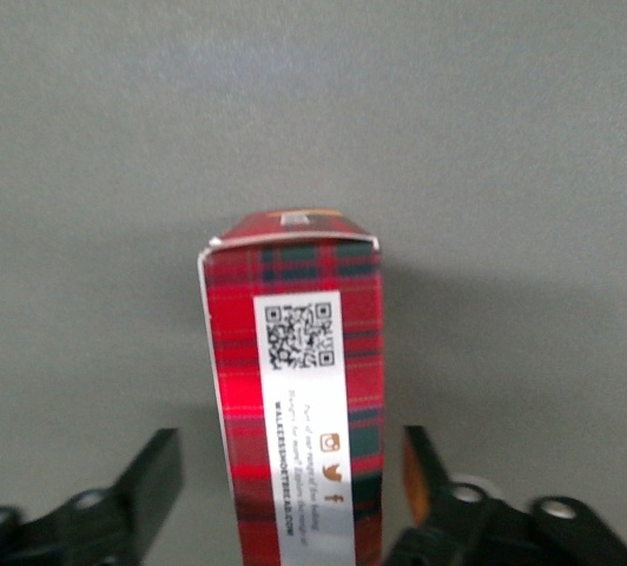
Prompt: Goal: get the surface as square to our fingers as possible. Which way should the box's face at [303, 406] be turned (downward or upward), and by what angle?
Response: turn it 4 degrees up

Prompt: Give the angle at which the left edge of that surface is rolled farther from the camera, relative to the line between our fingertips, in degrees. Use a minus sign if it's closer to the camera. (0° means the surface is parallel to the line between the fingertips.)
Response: -2

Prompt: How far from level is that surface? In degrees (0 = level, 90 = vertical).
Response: 1 degree

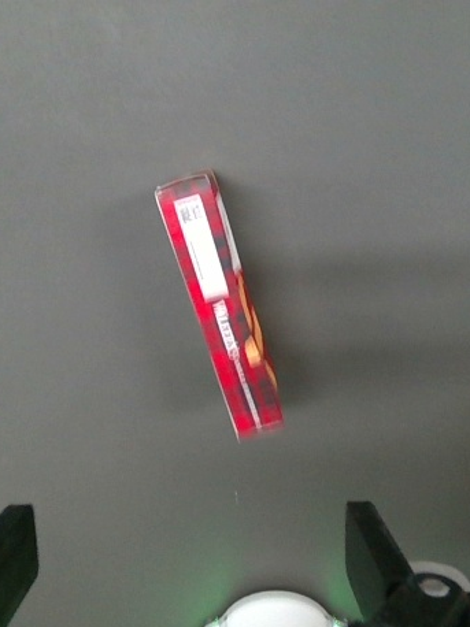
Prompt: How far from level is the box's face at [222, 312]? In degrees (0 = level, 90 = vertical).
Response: 8 degrees

